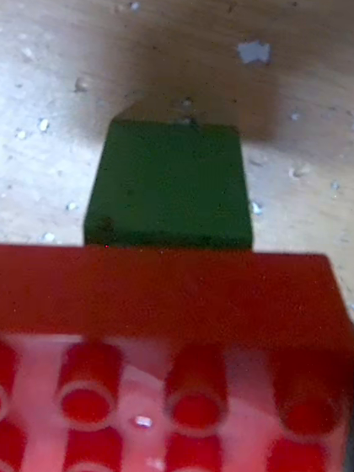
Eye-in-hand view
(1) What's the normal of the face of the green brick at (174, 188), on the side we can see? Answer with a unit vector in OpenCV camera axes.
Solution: (0.04, -0.80, -0.60)
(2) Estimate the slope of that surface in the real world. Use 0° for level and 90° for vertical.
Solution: 89 deg
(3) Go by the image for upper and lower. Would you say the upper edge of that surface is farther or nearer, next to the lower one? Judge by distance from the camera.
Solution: farther
